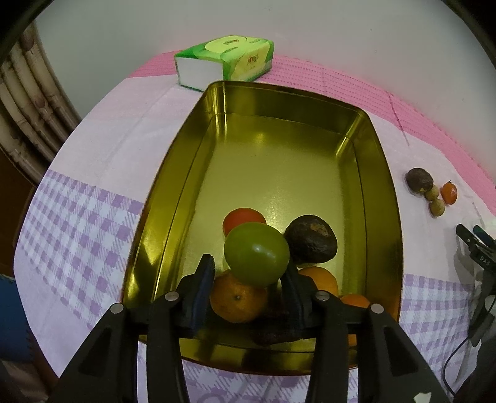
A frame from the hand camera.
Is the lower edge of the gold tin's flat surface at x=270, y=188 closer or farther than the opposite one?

closer

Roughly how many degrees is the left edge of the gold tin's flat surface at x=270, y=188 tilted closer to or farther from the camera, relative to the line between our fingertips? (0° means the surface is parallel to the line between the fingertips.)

closer to the camera by 1°

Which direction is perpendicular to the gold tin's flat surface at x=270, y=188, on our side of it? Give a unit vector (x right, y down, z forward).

[0.04, -0.43, -0.90]

